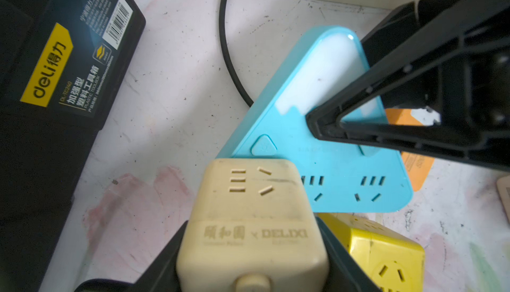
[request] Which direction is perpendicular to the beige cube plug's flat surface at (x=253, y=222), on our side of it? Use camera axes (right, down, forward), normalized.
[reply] x=0.03, y=-0.83, z=-0.55
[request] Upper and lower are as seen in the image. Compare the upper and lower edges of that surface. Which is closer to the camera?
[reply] lower
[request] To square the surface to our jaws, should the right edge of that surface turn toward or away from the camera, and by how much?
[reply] turn it 1° toward the camera
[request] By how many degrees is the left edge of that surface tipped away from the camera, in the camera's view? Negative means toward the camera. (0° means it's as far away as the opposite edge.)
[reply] -2
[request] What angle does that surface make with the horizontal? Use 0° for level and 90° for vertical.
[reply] 54°
